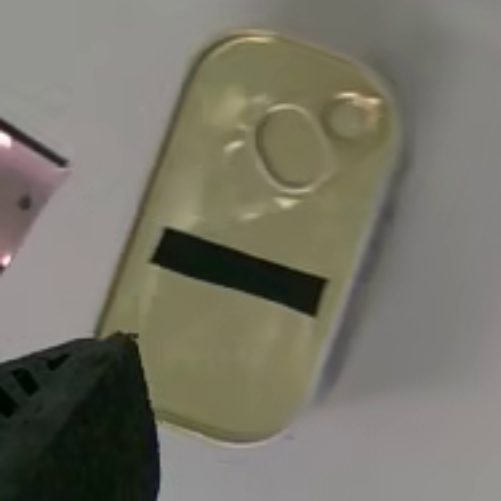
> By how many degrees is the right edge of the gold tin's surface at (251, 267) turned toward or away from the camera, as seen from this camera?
12° toward the camera
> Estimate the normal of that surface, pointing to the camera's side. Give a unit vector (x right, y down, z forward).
x=-0.21, y=-0.04, z=-0.98
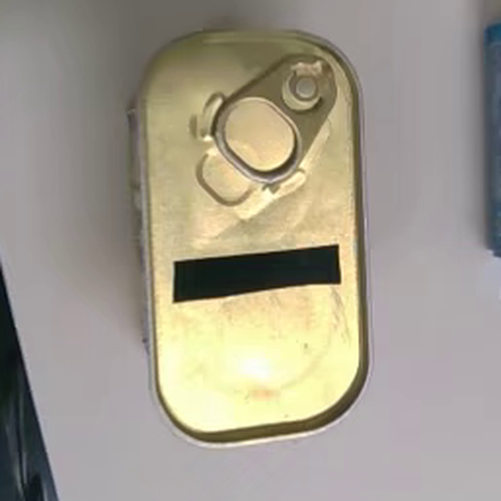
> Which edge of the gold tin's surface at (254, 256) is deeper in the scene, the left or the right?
the right edge
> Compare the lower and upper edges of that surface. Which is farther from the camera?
the lower edge
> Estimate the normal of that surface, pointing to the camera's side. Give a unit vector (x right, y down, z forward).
x=0.18, y=0.14, z=-0.97
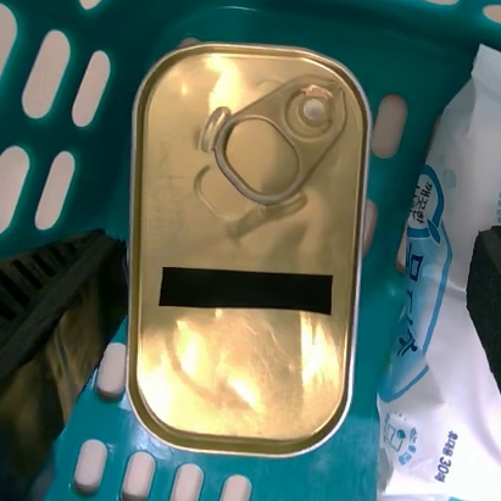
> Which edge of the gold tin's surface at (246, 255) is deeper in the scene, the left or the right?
the left edge
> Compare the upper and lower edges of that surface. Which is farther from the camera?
the lower edge
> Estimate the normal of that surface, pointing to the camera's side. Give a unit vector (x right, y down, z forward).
x=-0.15, y=0.18, z=-0.97
